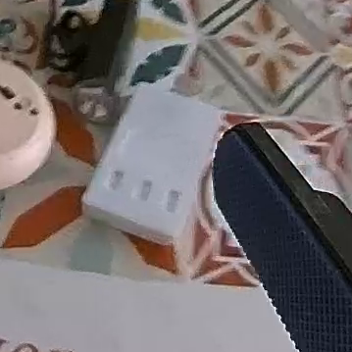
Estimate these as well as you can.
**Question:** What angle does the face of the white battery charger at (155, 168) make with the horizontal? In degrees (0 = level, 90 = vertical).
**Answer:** 1 degree.

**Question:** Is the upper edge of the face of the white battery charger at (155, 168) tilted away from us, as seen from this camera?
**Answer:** Yes.

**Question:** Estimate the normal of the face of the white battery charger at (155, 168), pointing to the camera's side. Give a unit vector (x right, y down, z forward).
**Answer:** (0.22, -0.42, -0.88)

